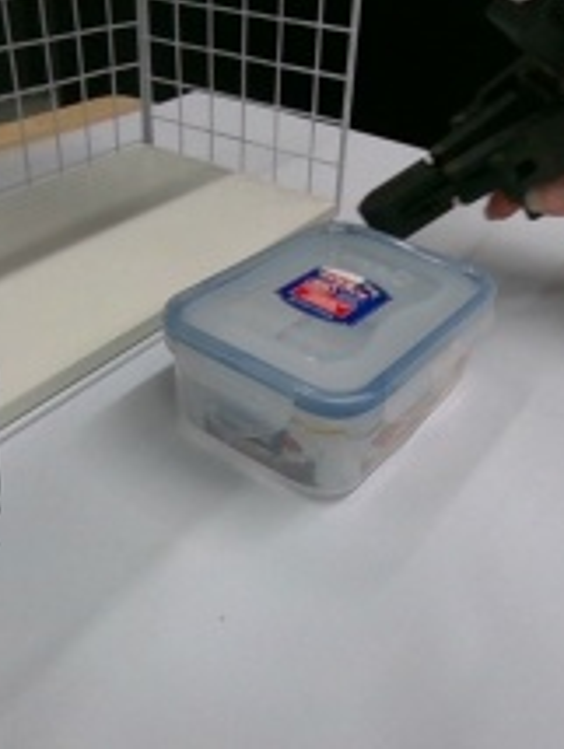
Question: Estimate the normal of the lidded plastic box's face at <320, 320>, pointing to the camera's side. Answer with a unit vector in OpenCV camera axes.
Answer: x=0.08, y=-0.79, z=-0.60

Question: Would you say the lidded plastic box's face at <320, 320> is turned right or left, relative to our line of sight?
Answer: Right.

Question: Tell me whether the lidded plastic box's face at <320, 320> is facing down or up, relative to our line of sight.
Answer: Up.

